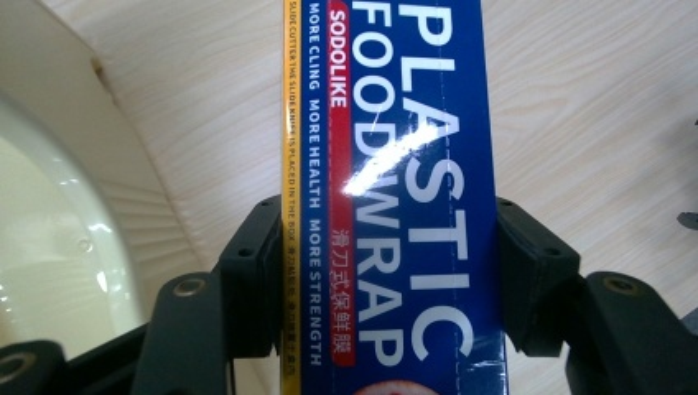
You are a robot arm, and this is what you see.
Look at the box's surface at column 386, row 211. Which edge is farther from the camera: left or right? right
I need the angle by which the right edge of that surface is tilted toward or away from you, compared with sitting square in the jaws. 5 deg away
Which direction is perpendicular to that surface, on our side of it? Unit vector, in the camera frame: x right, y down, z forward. [0.08, -0.16, -0.98]
